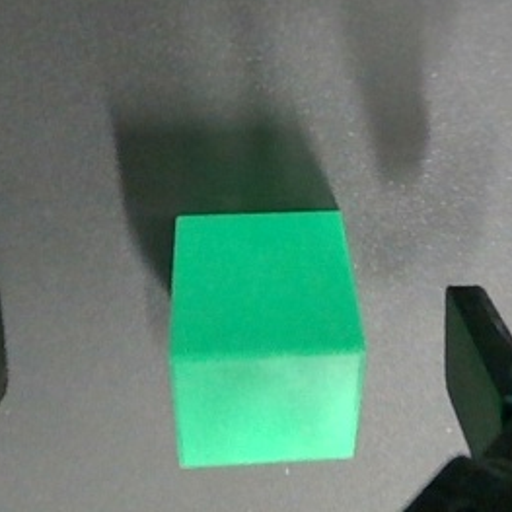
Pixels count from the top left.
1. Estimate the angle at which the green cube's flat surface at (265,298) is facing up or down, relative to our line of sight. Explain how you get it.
Normal (right, down, forward): x=0.00, y=-0.69, z=-0.73
Result: 40 degrees up
